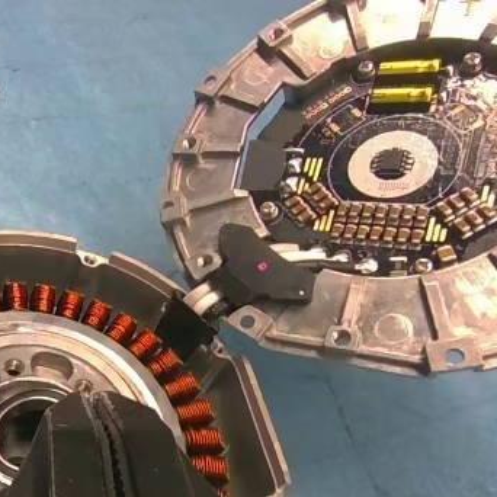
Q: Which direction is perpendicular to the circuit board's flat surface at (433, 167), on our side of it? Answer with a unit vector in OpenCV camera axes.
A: [-0.17, -0.42, -0.89]
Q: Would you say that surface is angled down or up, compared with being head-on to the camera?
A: up
